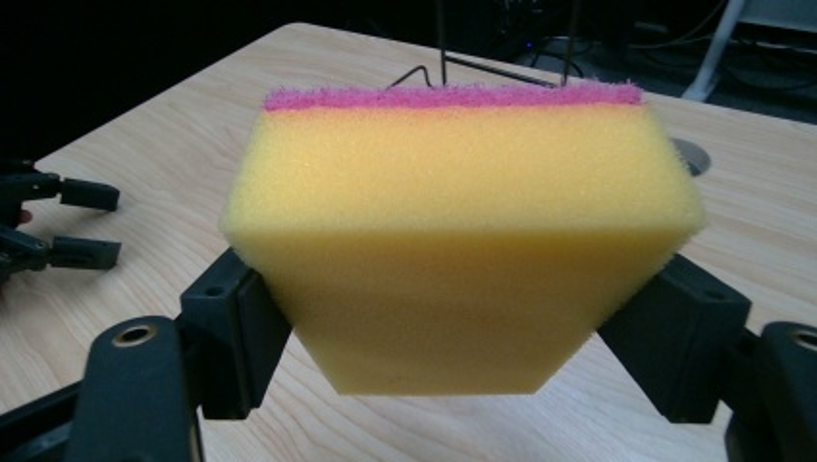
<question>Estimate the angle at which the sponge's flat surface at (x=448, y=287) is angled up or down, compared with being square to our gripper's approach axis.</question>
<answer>Down by 38°.</answer>
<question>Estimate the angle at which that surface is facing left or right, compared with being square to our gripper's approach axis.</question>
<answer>Left by 2°.</answer>
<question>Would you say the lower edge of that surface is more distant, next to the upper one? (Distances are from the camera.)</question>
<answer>Yep.</answer>
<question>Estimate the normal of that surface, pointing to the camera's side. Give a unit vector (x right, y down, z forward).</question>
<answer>x=-0.03, y=0.83, z=-0.56</answer>
